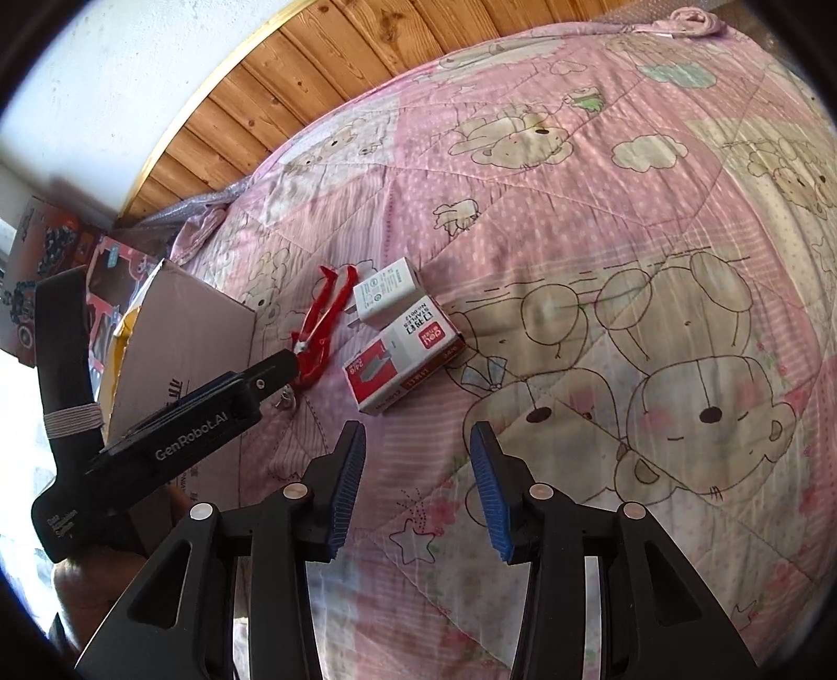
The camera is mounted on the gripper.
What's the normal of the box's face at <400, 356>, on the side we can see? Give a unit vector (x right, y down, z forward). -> (-0.49, -0.41, -0.77)
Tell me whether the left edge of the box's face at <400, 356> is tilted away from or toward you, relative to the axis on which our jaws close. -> Away from me.
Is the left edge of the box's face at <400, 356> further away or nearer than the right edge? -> Further away.
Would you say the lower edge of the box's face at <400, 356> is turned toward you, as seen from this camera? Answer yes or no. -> Yes.
